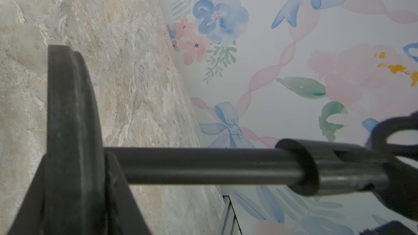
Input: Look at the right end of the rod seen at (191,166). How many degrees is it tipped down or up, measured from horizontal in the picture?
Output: 2 degrees down.
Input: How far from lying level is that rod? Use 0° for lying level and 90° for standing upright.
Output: 46 degrees.
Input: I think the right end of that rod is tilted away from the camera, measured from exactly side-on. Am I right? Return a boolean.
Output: True
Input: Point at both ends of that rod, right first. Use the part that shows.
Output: (303,170) and (105,163)
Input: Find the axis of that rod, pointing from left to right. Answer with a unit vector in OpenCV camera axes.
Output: (0.86, -0.04, 0.51)
